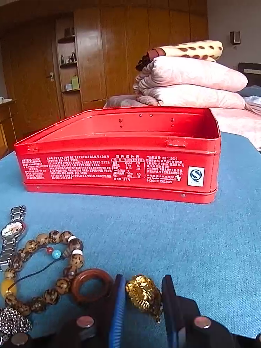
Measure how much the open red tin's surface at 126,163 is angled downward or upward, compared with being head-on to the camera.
22 degrees down.
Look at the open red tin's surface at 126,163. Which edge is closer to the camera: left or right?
Right.
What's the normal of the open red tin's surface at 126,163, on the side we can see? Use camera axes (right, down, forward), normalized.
[-0.29, 0.40, -0.87]
